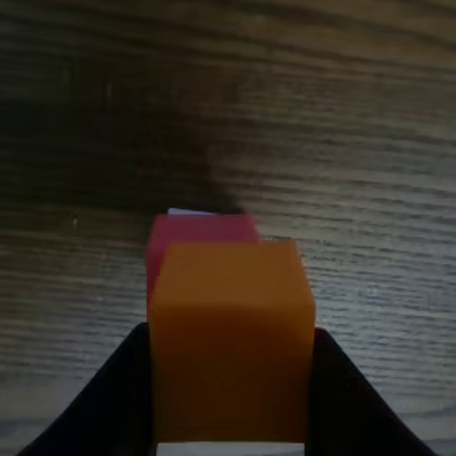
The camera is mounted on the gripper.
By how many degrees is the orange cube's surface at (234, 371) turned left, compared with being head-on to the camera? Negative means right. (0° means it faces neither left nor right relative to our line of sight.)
-1
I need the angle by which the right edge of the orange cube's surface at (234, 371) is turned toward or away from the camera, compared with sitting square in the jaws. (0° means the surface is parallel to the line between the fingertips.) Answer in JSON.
{"direction": "away", "degrees": 4}
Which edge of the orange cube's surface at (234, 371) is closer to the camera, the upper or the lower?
Upper.
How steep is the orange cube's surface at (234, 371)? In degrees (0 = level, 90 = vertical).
6°.
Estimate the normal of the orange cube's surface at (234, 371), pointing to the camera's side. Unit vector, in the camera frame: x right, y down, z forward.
[0.01, 0.19, -0.98]
